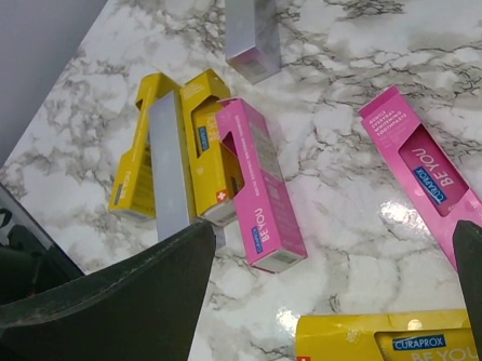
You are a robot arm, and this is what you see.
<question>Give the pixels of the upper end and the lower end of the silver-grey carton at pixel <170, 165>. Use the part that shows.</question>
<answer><162, 90> and <177, 238></answer>
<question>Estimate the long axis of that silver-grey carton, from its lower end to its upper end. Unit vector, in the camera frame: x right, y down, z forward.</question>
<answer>(-0.16, -0.82, 0.55)</answer>
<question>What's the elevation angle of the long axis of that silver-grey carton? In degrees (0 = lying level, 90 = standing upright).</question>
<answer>0 deg.</answer>
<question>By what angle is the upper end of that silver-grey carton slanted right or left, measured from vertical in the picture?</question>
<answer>Left by 6 deg.</answer>
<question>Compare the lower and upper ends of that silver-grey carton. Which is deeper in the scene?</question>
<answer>Upper.</answer>
